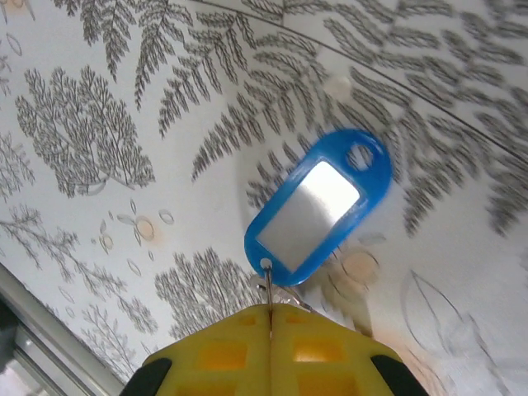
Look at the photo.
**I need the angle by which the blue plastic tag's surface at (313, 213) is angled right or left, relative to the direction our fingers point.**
25° left.

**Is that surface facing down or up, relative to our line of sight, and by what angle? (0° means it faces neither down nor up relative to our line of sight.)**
18° down.

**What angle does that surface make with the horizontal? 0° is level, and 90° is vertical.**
3°.

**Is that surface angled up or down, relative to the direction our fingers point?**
Up.

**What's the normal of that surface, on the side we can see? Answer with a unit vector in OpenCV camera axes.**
[-0.42, 0.26, -0.87]

